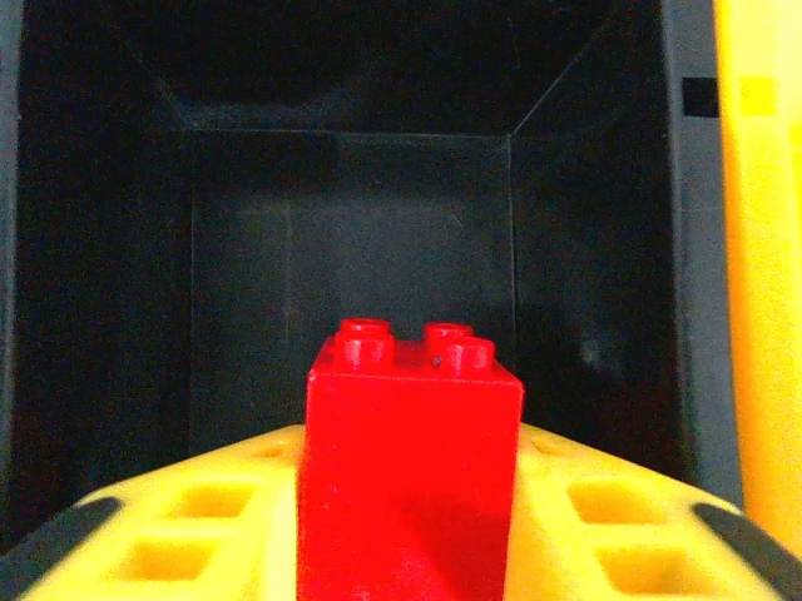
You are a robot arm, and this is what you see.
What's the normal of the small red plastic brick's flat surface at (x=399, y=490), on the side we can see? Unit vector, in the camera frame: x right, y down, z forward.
(0.04, 0.15, -0.99)

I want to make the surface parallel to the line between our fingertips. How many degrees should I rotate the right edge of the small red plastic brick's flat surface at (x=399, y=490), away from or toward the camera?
Turn it toward the camera by 3 deg.

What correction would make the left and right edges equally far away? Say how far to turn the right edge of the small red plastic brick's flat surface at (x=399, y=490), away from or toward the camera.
Turn it toward the camera by 2 deg.

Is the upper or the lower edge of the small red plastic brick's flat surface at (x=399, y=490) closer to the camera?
Upper.

